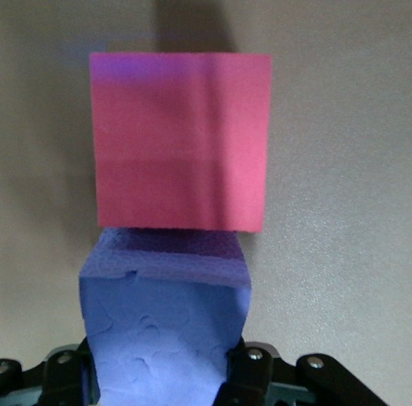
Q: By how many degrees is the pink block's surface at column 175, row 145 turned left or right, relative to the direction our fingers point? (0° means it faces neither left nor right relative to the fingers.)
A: 5 degrees left.
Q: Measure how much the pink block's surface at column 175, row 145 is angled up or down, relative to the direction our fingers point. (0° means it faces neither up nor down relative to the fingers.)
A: 5 degrees down.
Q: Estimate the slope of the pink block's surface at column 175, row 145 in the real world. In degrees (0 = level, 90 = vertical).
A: 2 degrees.
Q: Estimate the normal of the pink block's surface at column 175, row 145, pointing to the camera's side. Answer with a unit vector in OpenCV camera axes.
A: [-0.02, 0.19, -0.98]
